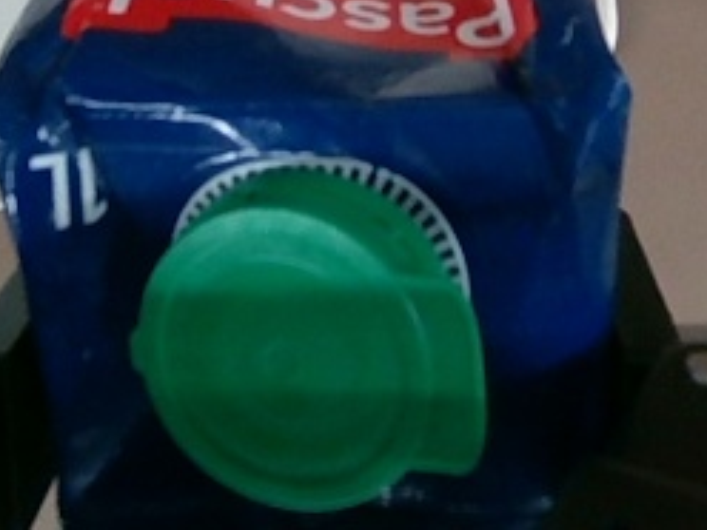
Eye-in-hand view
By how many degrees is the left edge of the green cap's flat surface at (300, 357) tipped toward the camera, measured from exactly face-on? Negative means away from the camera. -8
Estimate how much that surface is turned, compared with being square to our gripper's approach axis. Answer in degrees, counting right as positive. -2
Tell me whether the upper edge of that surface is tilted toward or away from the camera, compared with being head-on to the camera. toward the camera
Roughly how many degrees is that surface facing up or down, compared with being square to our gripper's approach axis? 8 degrees down
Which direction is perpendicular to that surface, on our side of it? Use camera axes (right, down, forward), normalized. (-0.07, 0.57, -0.82)
